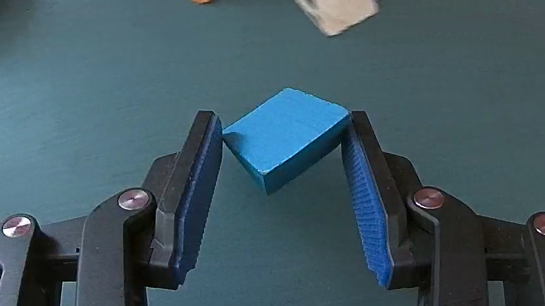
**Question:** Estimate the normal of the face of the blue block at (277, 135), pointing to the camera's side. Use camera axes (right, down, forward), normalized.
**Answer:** x=-0.25, y=-0.68, z=-0.69

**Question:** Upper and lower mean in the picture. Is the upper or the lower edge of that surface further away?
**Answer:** the upper edge

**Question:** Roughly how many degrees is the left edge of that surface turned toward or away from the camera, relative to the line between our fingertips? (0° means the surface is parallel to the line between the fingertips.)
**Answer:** 14° away from the camera

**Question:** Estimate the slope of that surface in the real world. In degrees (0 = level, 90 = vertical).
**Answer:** 28°

